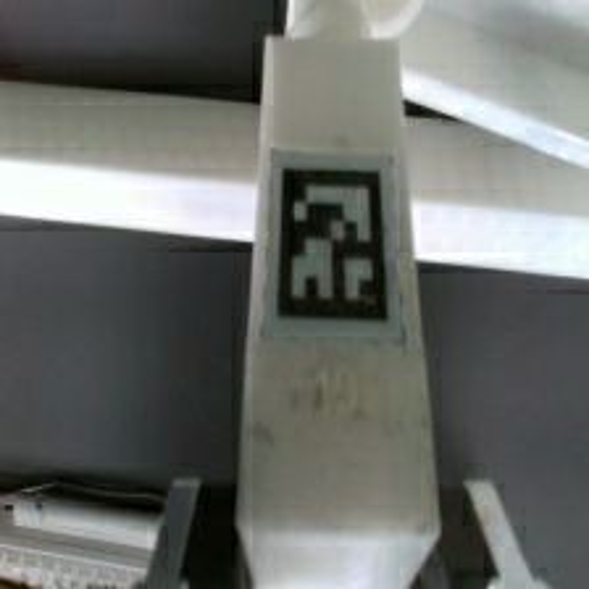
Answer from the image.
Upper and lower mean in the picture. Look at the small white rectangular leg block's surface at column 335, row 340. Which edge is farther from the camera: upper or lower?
The upper edge.
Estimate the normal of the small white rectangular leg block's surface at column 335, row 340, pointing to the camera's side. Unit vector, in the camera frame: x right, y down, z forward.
x=0.02, y=-0.48, z=-0.88
